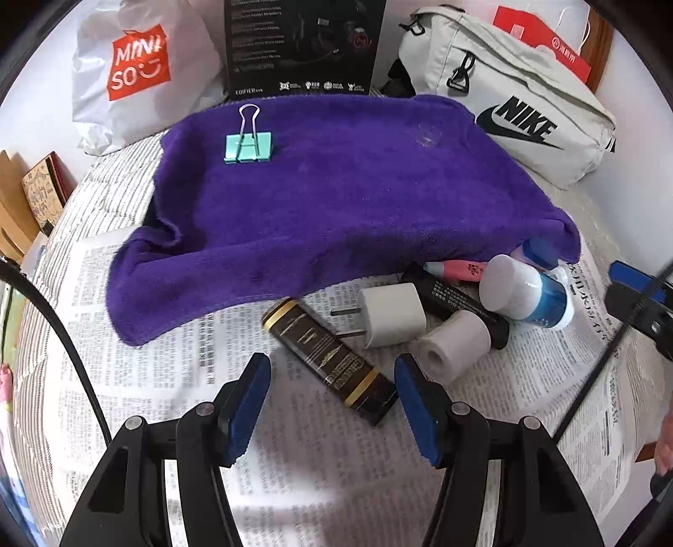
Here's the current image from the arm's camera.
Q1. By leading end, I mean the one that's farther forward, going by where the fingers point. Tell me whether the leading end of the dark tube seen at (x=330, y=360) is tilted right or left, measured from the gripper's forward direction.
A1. Left.

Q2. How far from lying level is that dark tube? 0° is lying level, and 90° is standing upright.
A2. 2 degrees.

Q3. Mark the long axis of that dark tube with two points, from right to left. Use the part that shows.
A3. (x=389, y=412) and (x=273, y=305)

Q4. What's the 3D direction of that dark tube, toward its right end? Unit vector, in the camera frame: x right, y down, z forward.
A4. [0.73, 0.60, -0.32]

